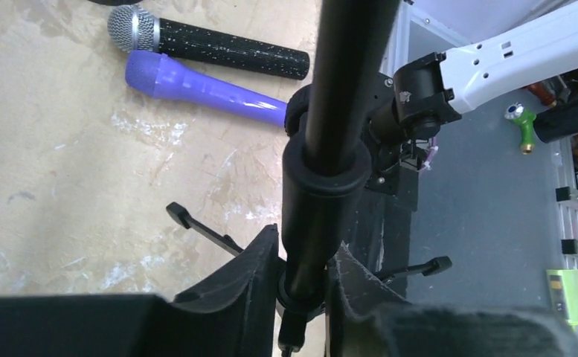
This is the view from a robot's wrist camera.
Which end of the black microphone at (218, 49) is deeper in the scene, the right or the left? Right.
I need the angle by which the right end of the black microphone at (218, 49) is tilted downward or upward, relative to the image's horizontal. Down by 12°.
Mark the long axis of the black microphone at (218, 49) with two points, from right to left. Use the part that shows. (308, 68) and (108, 25)
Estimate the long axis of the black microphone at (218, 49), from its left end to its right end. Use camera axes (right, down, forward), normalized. [0.90, 0.01, 0.44]
